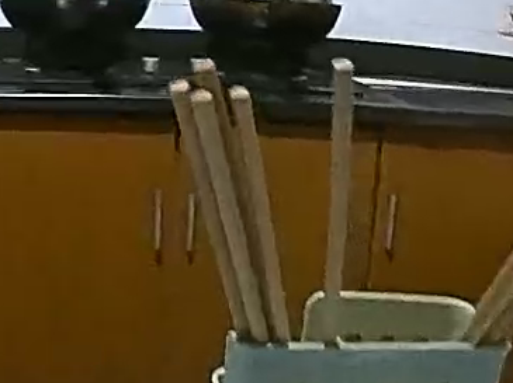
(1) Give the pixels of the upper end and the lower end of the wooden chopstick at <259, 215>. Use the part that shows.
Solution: <236, 87> and <280, 343>
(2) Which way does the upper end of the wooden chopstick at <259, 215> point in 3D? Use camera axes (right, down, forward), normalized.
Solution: (-0.14, -0.82, -0.55)
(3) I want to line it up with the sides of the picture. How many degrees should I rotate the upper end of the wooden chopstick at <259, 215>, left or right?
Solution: turn it right by 10°
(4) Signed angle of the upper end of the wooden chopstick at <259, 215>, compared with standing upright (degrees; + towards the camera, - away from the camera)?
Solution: 24
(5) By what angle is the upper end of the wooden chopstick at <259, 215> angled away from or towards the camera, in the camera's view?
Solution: towards the camera by 36°
